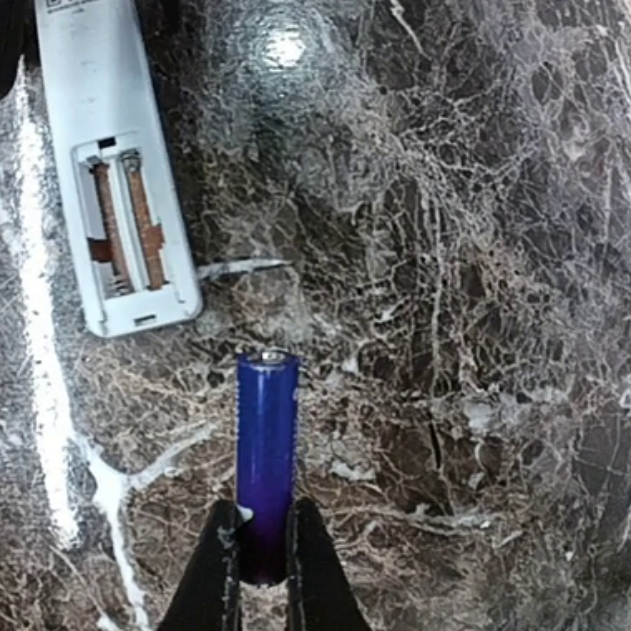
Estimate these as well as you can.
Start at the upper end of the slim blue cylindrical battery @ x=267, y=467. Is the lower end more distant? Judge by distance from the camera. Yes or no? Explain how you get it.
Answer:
Ends: lower x=264, y=584; upper x=269, y=350
Axis, upper to lower (right, down, forward): x=-0.03, y=0.99, z=0.17
Result: yes
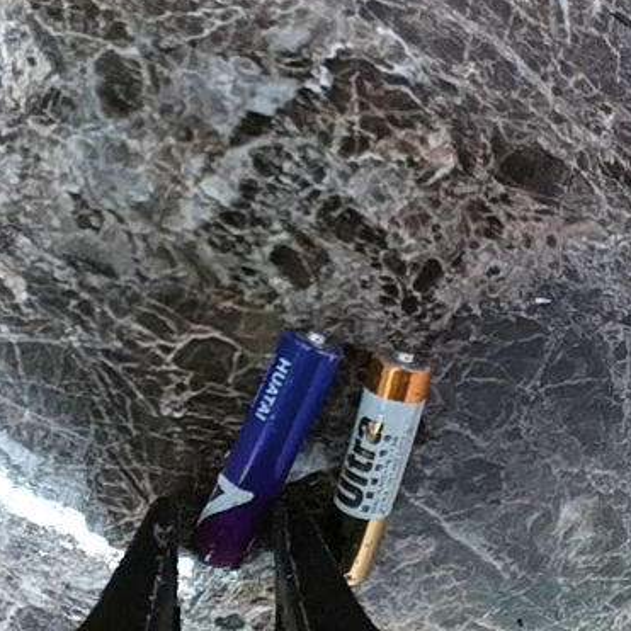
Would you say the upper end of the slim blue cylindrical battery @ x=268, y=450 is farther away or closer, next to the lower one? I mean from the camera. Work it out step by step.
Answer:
Ends: upper x=324, y=337; lower x=208, y=562
Axis, lower to upper (right, down, forward): x=0.41, y=-0.90, z=-0.14
Result: closer
